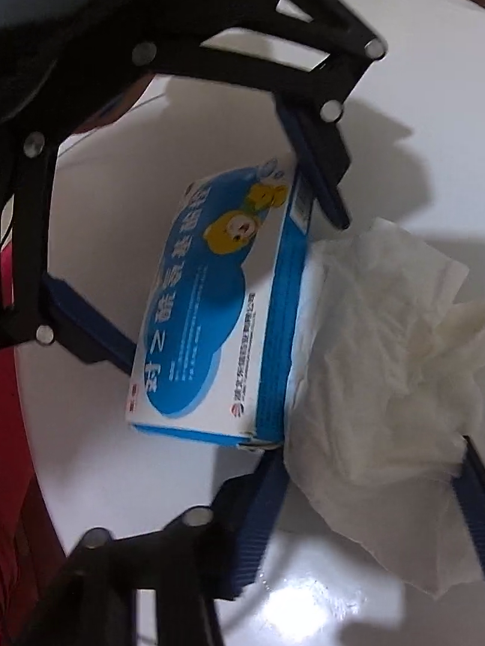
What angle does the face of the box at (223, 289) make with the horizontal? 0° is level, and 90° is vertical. 4°.
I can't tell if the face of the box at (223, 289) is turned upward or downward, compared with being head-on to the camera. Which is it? Up.
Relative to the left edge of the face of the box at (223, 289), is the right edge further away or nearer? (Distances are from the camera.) Nearer.
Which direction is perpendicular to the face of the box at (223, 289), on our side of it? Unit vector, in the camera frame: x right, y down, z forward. (-0.39, -0.36, -0.85)
